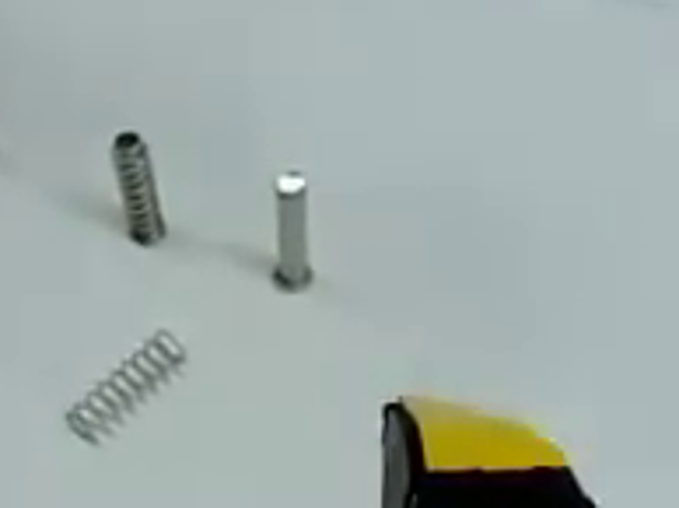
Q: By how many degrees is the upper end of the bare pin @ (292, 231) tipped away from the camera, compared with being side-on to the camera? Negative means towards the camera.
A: -49
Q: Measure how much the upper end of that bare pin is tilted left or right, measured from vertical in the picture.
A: 1° left
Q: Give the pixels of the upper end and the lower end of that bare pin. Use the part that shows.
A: (290, 172) and (293, 289)
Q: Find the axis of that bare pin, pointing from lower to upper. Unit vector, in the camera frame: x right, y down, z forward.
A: x=0.02, y=-0.64, z=-0.77
